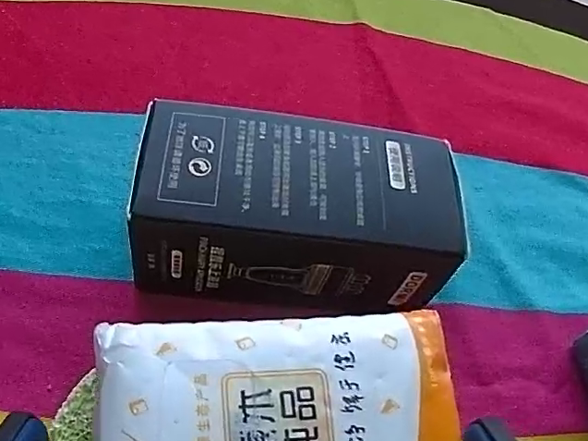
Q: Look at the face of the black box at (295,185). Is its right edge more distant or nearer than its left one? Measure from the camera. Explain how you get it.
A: Normal (right, down, forward): x=0.19, y=-0.51, z=-0.84
Result: More distant
